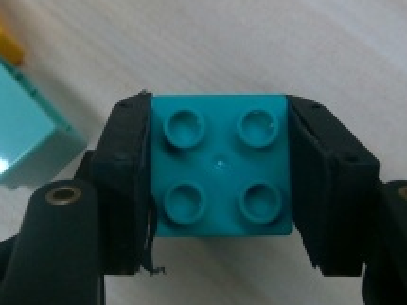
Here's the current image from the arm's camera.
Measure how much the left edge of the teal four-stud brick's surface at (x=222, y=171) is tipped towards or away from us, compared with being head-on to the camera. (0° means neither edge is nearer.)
Towards us by 6 degrees
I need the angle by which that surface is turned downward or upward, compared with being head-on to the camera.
Upward by 2 degrees
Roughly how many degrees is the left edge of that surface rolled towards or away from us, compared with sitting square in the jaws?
0 degrees
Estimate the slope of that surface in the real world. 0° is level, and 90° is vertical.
1 degree
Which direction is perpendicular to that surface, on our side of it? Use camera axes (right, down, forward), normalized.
(0.05, -0.08, -1.00)
